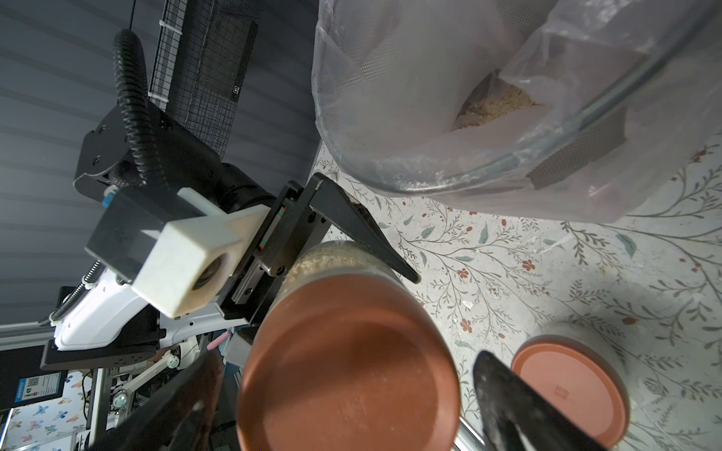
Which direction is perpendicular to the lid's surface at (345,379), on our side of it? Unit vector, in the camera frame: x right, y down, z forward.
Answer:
(0.13, 0.14, -0.98)
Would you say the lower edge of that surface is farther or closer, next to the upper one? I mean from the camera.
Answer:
farther
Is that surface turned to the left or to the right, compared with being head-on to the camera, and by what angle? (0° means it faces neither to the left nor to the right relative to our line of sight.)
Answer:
6 degrees right
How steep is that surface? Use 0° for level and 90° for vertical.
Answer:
53 degrees
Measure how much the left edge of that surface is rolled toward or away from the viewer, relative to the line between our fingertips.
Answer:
6 degrees toward
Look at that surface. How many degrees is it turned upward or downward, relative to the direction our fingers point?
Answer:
19 degrees up
